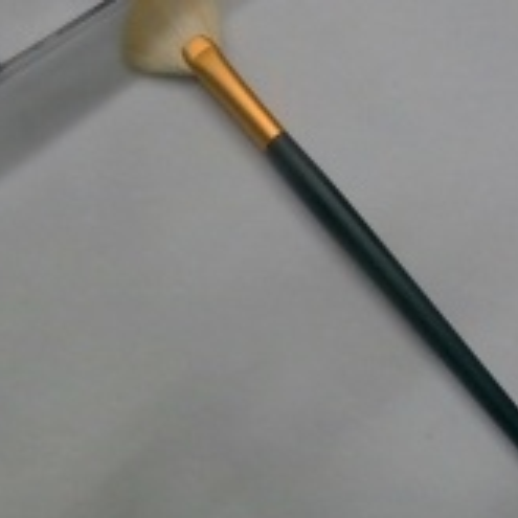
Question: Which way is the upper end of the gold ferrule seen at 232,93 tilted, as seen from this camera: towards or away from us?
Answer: away

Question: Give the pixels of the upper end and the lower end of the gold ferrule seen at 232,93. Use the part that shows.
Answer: 189,42 and 272,141

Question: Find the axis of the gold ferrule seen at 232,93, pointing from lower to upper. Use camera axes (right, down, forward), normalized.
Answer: [-0.60, -0.74, 0.29]

